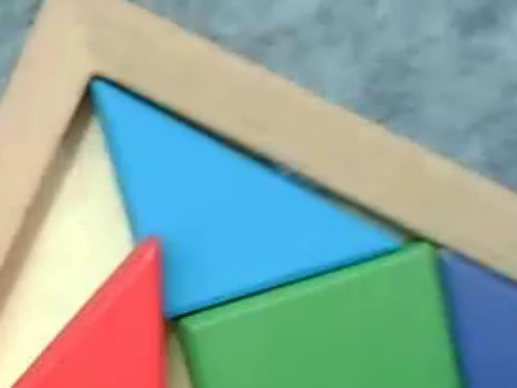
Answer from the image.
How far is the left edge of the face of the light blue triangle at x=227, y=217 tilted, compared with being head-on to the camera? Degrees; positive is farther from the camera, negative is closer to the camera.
-12

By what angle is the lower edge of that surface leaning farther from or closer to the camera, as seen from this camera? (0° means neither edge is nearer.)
farther by 2 deg

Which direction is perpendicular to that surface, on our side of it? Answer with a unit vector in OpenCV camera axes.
x=0.24, y=0.00, z=-0.97

